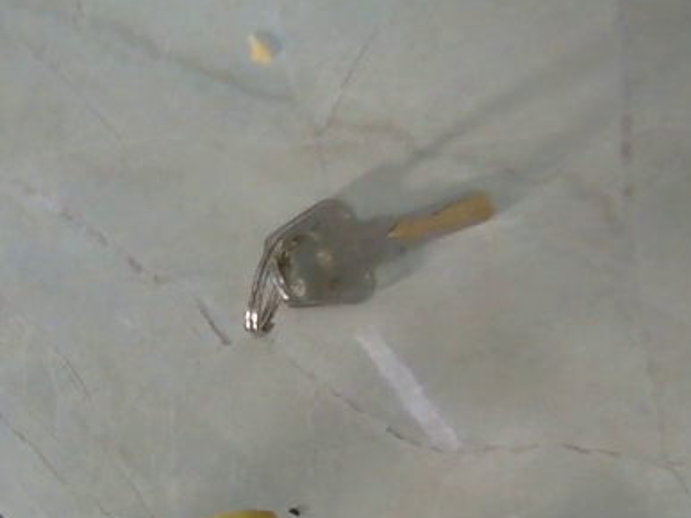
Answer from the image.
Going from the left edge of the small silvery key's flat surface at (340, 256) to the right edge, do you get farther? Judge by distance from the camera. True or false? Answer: False
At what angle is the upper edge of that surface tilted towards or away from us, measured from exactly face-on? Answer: Towards us by 6 degrees
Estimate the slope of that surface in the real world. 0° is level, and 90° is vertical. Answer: 0 degrees
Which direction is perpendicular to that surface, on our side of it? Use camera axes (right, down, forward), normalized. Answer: [-0.37, 0.10, -0.92]
